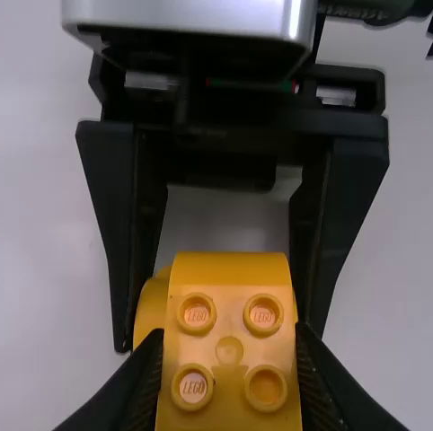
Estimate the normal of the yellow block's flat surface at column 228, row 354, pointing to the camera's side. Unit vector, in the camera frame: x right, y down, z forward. x=-0.04, y=-0.46, z=-0.89
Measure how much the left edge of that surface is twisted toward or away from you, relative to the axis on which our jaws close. 0 degrees.
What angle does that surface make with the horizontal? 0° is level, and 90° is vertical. 4 degrees.
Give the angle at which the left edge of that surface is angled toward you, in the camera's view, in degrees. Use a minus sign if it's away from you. 0
